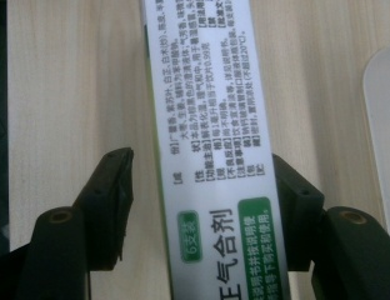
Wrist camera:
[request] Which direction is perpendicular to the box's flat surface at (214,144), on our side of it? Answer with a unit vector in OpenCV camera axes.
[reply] [0.15, -0.09, -0.98]
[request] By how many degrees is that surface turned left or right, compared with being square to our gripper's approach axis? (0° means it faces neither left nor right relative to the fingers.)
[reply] 2 degrees right.
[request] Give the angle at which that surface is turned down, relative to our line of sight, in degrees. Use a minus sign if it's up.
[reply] -6
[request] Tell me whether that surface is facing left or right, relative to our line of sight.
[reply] Right.
